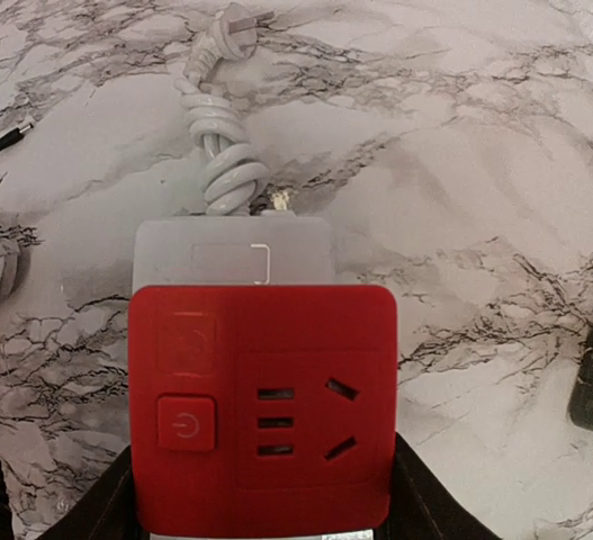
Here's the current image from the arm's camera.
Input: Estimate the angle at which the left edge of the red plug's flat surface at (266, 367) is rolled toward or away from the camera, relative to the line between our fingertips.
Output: 2 degrees toward the camera
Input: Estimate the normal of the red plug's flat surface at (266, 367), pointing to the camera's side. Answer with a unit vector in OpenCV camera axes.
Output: x=0.15, y=-0.16, z=-0.98
